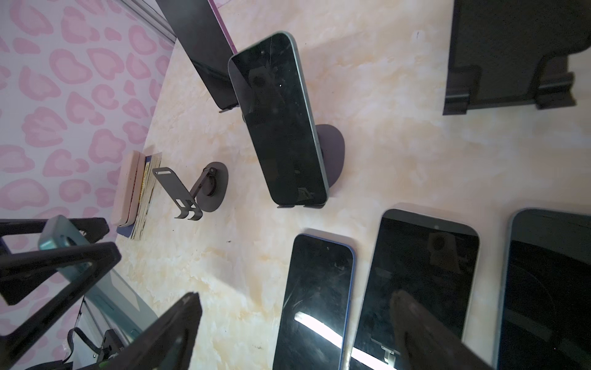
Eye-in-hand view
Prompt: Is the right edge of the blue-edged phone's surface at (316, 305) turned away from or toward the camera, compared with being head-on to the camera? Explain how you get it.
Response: Normal (right, down, forward): (-0.54, -0.20, -0.82)
Result: toward

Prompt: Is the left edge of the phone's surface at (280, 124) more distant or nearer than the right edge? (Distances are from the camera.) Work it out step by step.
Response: Normal (right, down, forward): (-0.43, 0.45, -0.78)
Result: more distant

